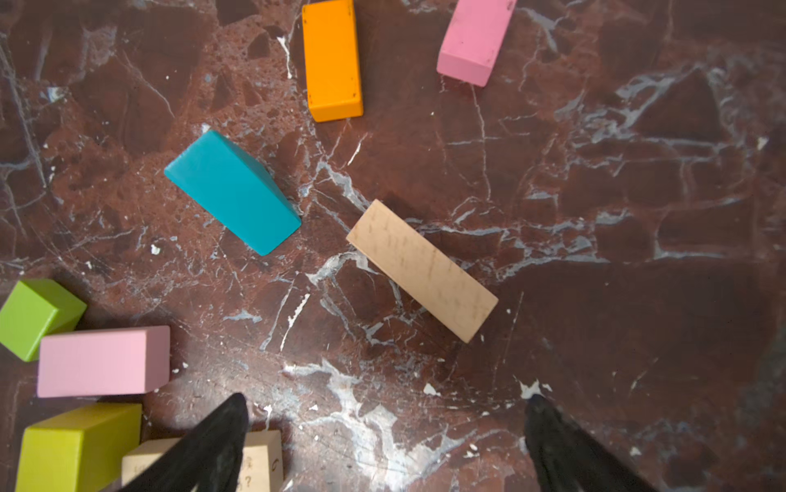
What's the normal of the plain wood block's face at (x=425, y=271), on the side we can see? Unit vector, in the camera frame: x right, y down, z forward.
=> x=-0.09, y=-0.04, z=-0.99
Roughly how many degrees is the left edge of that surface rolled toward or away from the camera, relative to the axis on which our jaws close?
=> 8° away from the camera
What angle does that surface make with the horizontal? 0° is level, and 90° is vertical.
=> 5°
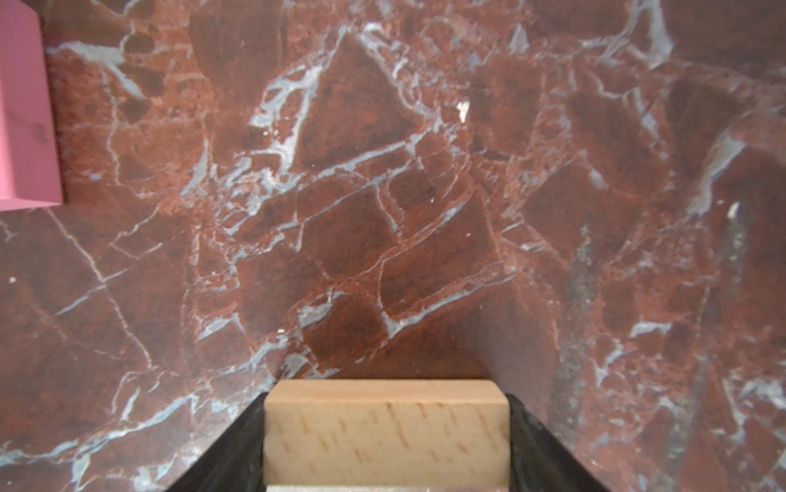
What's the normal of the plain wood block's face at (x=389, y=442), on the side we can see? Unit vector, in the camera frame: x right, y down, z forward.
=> x=0.03, y=-0.07, z=-1.00
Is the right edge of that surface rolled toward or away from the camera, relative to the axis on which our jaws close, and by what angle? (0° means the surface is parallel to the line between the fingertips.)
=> 1° toward the camera
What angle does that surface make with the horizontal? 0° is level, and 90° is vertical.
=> 6°
